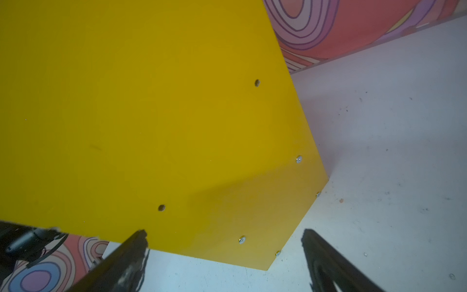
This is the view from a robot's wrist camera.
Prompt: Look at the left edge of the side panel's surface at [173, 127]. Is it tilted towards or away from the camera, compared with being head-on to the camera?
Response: towards

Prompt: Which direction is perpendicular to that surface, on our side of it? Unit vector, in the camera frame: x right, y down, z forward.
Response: x=0.55, y=0.38, z=-0.74

